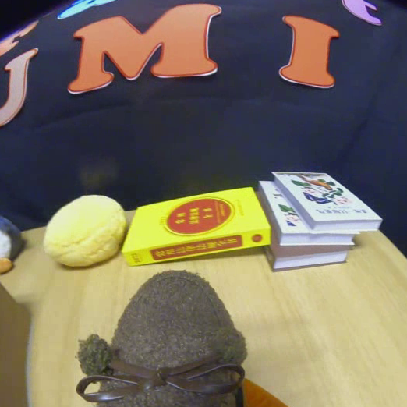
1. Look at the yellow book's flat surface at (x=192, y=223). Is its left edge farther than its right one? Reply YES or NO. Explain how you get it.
Normal (right, down, forward): x=-0.17, y=-0.85, z=-0.50
Result: YES
